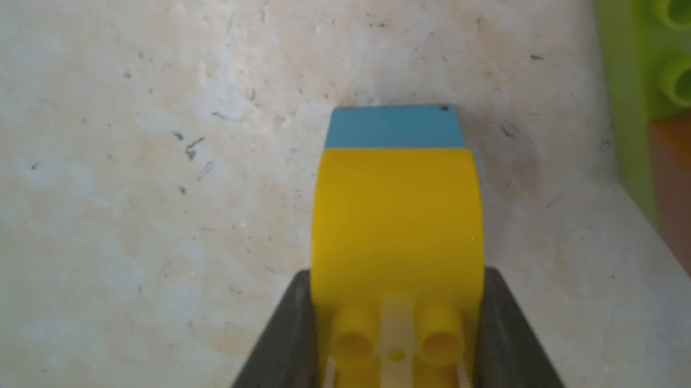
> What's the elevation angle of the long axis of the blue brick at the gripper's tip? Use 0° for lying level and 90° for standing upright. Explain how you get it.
Ends: left column 324, row 128; right column 464, row 127
Axis, right to left (right, down, forward): (-1.00, -0.01, 0.09)
Up: (-0.09, 0.63, -0.77)
Result: 1 degree.
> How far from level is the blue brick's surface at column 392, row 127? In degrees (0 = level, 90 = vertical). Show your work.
Normal (right, down, forward): (-0.05, -0.80, -0.60)
Up: (-0.09, 0.63, -0.77)
Result: 88 degrees.
